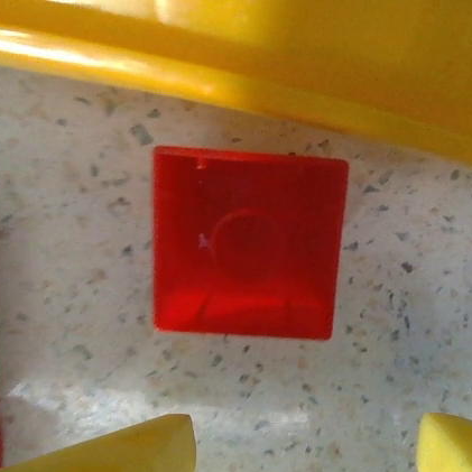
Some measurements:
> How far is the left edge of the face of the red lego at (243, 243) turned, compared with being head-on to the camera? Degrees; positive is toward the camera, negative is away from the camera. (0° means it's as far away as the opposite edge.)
-4
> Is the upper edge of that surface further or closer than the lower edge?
closer
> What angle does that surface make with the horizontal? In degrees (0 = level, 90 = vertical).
1 deg
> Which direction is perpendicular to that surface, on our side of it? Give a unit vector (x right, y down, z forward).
[-0.08, 0.15, -0.98]
